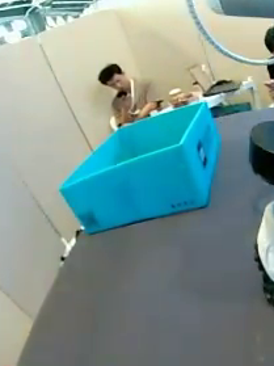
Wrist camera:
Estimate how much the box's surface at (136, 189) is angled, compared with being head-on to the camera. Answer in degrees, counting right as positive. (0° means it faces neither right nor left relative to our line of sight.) -19
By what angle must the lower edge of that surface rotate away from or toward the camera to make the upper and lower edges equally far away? turn it 34 degrees toward the camera
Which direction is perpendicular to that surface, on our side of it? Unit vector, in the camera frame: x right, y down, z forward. (-0.27, 0.52, -0.81)
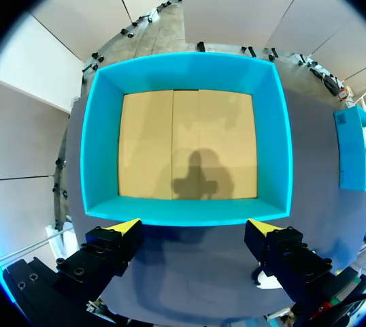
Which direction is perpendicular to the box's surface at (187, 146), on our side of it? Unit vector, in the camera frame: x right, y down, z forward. (-0.07, -0.02, -1.00)
